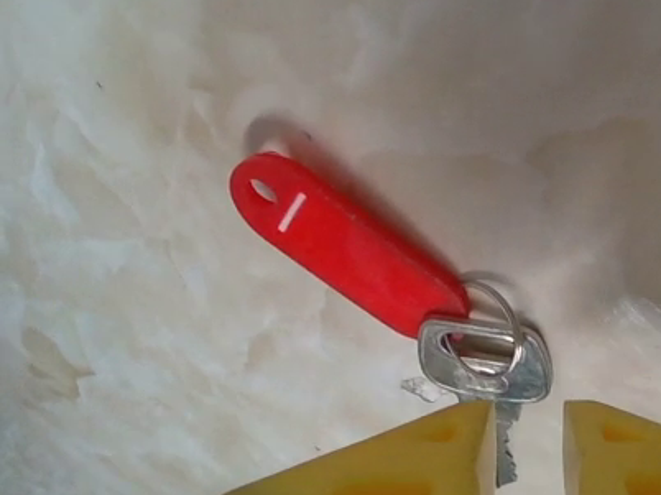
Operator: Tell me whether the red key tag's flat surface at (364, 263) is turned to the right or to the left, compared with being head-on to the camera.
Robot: to the left
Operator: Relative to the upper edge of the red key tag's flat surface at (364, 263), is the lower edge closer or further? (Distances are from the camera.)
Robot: further
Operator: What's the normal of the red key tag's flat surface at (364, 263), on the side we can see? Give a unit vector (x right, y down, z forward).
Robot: [-0.48, 0.60, -0.64]
